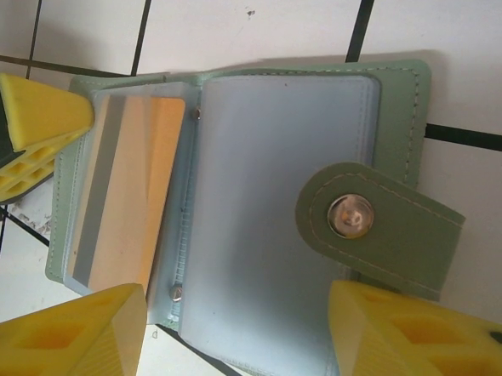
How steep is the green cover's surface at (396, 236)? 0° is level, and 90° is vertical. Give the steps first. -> Normal (right, down, forward): [0.00, 0.15, -0.99]
Up: [-0.49, 0.00, -0.87]
Result: 30°
